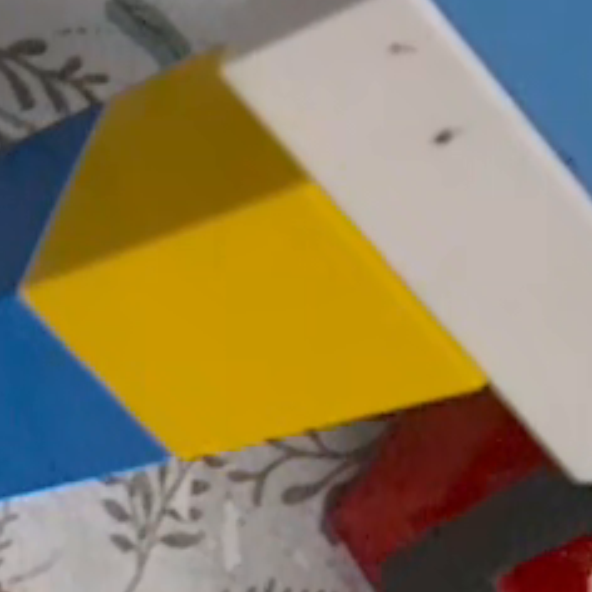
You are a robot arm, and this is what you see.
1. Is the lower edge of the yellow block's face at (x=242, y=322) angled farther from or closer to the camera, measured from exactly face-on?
farther from the camera
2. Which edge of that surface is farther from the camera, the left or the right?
the left edge
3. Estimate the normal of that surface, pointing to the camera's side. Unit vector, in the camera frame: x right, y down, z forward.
(-0.27, 0.70, -0.66)
